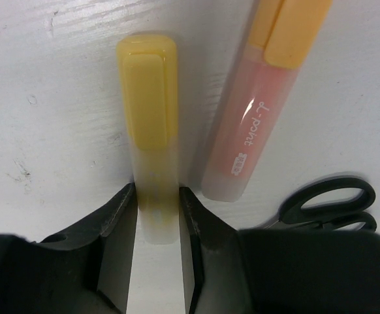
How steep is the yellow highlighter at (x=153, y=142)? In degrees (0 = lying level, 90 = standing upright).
4 deg
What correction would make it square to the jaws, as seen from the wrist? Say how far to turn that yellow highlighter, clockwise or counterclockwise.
turn it clockwise by 3 deg
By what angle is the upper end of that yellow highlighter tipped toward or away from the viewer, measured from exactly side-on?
toward the viewer by 42 deg
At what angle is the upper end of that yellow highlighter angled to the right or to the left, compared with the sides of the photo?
to the left by 5 deg
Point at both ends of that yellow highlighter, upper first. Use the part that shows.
(x=143, y=34) and (x=163, y=243)
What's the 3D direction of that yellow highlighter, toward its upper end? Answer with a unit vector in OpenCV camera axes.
[0.01, -0.78, -0.62]
